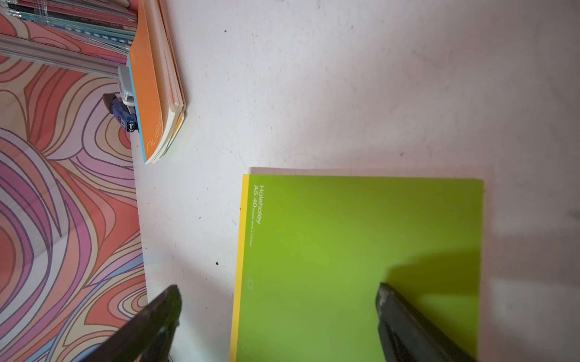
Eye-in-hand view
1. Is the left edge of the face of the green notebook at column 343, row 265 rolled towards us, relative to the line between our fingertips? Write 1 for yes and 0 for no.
0
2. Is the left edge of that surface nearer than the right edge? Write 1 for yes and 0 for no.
0
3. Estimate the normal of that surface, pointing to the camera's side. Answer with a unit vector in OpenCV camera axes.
(-0.61, 0.02, -0.79)
